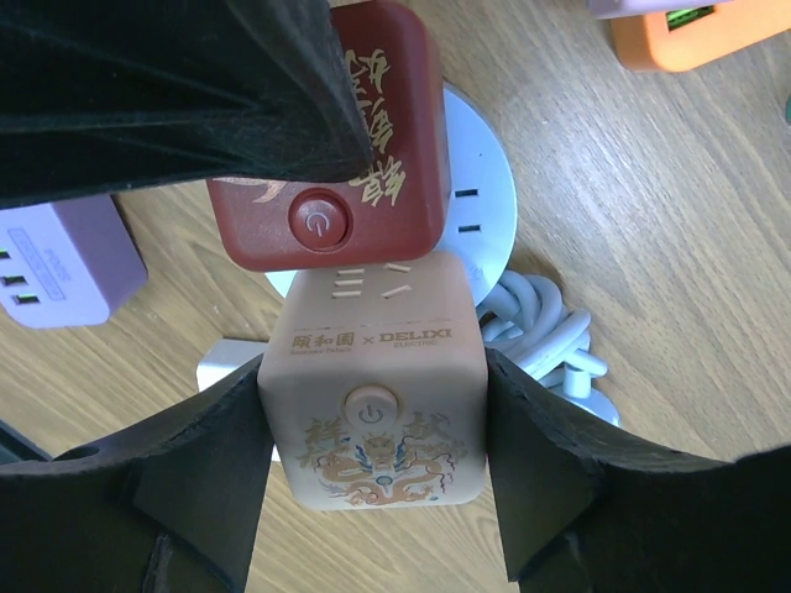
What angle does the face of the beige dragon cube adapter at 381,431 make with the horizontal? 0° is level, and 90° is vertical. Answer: 5°.
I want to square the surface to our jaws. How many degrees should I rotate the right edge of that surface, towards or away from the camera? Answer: Turn it away from the camera by 2°.
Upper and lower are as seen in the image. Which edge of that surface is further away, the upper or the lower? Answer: The lower edge.
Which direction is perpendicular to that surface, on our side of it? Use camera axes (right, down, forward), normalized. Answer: x=-0.03, y=0.50, z=-0.87
